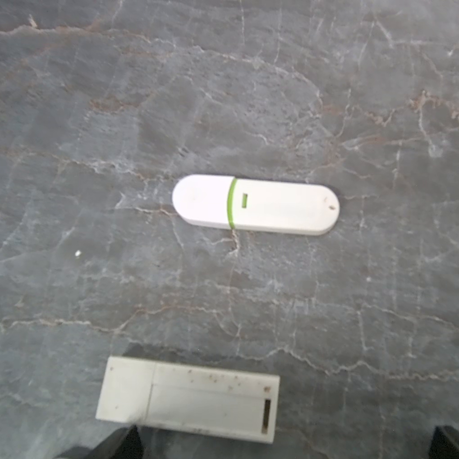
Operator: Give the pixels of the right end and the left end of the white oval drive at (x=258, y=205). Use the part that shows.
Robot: (x=339, y=213) and (x=172, y=198)
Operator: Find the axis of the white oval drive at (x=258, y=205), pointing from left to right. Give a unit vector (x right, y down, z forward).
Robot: x=0.98, y=0.07, z=-0.20
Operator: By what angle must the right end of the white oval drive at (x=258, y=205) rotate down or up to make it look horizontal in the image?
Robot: turn it up by 5 degrees
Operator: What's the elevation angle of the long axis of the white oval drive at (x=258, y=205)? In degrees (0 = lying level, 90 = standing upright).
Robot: 1 degree
